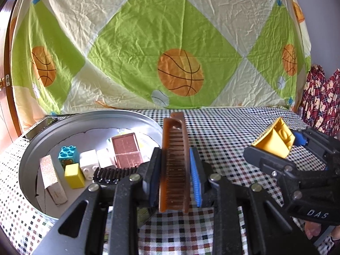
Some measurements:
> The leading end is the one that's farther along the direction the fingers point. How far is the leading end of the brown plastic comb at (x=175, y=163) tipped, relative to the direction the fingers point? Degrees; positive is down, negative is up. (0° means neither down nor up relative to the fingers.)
-42
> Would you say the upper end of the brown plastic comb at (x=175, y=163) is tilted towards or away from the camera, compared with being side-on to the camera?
away
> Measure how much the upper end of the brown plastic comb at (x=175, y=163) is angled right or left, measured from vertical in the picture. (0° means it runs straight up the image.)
left by 1°
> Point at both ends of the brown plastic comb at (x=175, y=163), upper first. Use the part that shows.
(x=175, y=112) and (x=176, y=213)
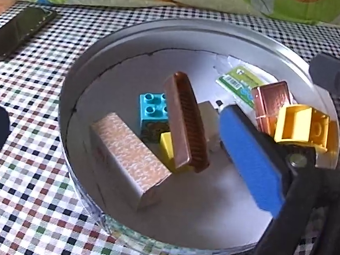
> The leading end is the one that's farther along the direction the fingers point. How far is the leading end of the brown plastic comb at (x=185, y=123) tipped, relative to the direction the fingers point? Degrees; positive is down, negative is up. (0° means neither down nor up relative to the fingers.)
-23
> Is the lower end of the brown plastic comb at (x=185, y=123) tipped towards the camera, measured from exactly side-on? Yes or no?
yes
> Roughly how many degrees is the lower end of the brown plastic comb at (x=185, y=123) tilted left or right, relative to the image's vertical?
right by 11°
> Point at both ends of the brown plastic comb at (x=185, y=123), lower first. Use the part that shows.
(x=194, y=173) and (x=174, y=72)
